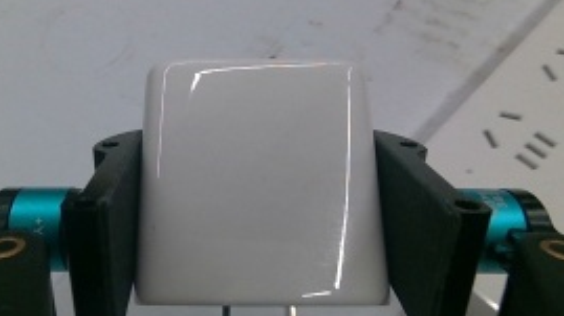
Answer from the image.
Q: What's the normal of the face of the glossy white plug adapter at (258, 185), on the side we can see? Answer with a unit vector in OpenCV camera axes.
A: [0.10, -0.28, -0.95]
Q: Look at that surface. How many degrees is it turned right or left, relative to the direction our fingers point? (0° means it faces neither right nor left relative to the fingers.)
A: left by 3°
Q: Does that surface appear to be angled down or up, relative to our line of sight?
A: up
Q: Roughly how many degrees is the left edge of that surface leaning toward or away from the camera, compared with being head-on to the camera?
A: toward the camera by 3°
